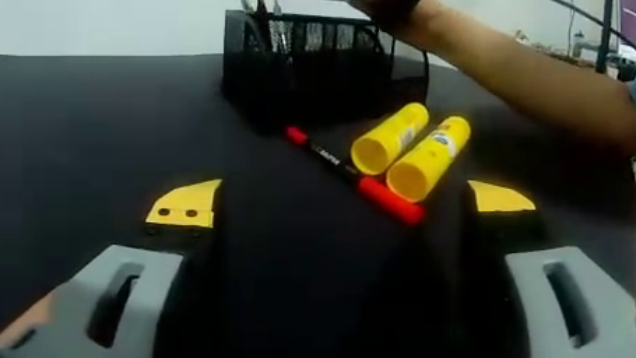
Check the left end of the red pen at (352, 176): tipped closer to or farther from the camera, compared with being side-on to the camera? Farther
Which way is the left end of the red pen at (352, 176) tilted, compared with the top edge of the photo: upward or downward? Up
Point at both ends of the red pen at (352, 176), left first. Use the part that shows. (287, 128) and (420, 221)
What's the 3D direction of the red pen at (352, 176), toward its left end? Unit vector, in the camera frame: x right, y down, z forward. (-0.54, -0.47, 0.69)
